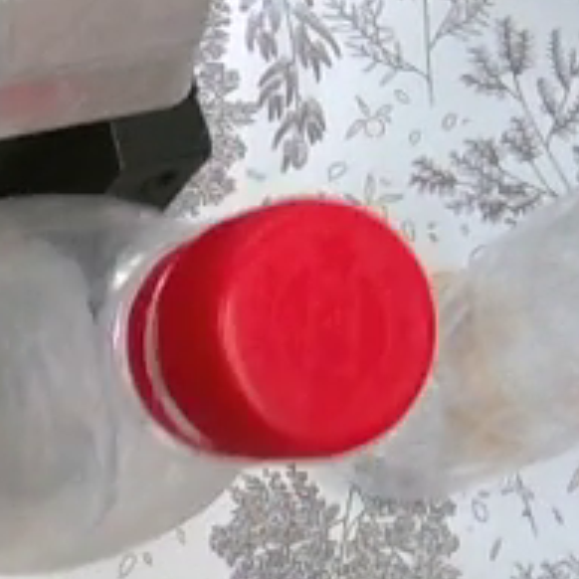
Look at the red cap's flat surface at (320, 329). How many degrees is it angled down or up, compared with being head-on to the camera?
0 degrees.
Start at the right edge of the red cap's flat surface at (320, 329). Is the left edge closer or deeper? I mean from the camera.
Closer.
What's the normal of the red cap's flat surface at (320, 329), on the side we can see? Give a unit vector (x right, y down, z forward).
[0.47, -0.04, -0.88]
